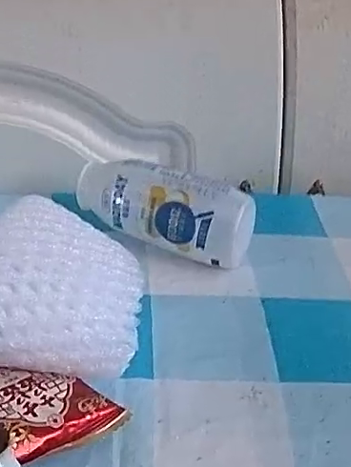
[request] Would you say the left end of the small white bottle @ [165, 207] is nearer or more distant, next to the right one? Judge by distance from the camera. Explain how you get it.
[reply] Ends: left [77, 180]; right [251, 238]
Axis, right to left (right, down, forward): [-0.89, -0.29, 0.34]
Result: more distant
